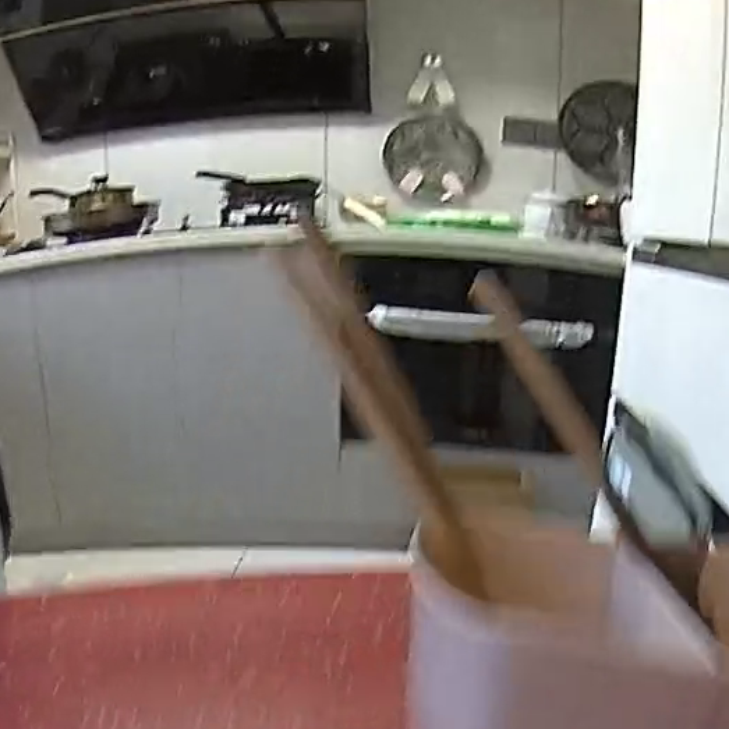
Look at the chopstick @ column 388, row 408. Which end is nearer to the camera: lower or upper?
the lower end
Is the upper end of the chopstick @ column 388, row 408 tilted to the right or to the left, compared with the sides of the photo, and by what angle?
27 deg to the left
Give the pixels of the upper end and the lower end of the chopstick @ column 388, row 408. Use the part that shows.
column 287, row 225 and column 480, row 598
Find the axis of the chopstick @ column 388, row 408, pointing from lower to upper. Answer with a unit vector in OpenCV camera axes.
[-0.42, -0.87, 0.25]
